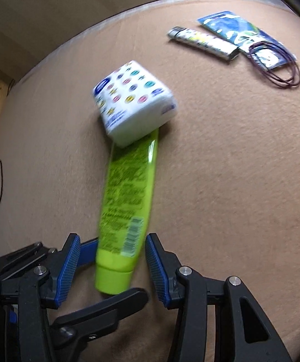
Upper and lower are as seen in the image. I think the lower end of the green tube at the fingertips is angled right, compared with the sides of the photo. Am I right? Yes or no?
No.
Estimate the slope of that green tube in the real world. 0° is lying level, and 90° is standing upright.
5 deg.
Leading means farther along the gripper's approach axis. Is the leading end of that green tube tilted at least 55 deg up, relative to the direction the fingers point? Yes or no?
Yes.
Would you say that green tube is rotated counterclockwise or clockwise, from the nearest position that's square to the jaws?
Clockwise.
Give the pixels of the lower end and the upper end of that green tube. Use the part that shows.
[107, 293] and [139, 125]
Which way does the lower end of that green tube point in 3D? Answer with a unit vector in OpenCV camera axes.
x=-0.15, y=0.96, z=-0.22
